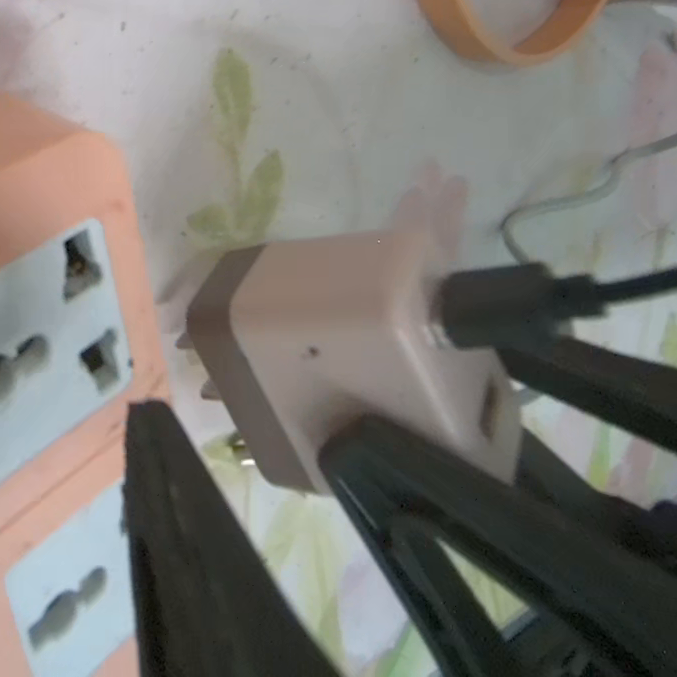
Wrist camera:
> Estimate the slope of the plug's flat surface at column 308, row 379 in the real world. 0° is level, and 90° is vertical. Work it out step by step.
Normal (right, down, forward): (-0.28, 0.63, -0.72)
Up: (0.78, 0.38, -0.49)
Result: 68°.
